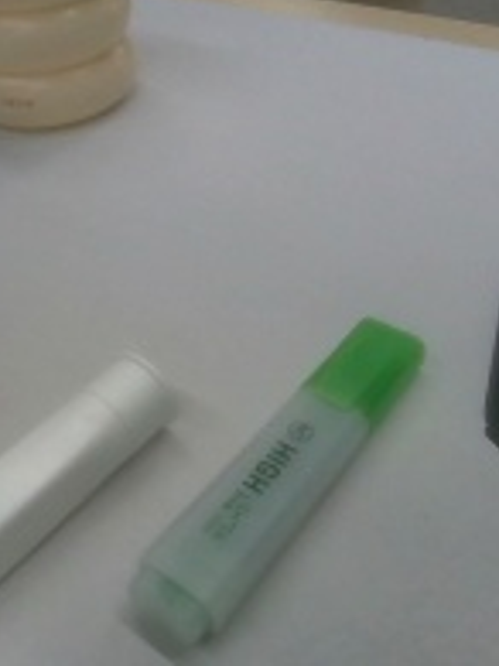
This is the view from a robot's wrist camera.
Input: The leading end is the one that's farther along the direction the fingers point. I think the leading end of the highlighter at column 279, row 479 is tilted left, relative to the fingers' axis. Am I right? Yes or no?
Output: no
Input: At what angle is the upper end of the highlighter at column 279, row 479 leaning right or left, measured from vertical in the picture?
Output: right by 39°
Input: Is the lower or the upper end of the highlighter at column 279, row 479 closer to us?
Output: lower
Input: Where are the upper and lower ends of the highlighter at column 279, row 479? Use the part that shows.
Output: column 402, row 328 and column 147, row 639
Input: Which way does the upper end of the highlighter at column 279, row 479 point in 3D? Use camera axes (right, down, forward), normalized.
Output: [0.57, -0.55, 0.61]
